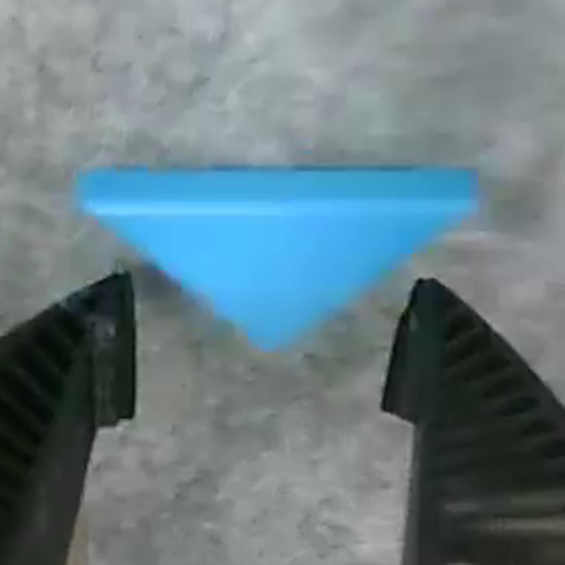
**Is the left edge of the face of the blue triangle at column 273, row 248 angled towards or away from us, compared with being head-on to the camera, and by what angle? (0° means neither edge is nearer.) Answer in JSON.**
{"direction": "towards", "degrees": 3}

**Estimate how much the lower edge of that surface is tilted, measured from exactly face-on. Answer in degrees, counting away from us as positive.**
37

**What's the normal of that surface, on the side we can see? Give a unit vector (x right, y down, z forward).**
x=0.05, y=0.62, z=-0.78

